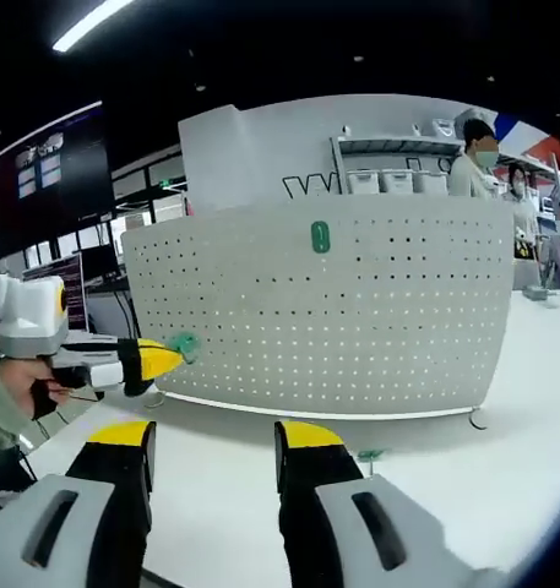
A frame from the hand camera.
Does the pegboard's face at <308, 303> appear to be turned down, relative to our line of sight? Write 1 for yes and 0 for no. 1
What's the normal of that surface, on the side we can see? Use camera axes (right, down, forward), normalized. [-0.20, 0.27, -0.94]
